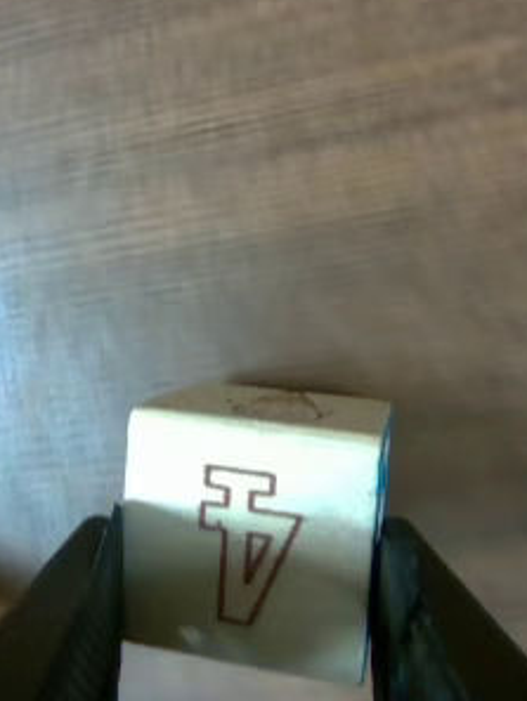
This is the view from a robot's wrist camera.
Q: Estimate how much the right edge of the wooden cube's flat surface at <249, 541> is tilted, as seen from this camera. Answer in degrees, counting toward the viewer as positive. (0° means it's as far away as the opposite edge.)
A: 12
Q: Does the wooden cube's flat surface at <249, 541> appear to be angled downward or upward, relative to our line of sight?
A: downward
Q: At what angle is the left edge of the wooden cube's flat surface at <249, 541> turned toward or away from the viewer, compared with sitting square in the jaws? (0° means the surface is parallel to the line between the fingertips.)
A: 11 degrees away from the viewer
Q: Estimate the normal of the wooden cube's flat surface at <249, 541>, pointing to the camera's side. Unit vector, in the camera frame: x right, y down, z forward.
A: x=-0.17, y=0.11, z=-0.98
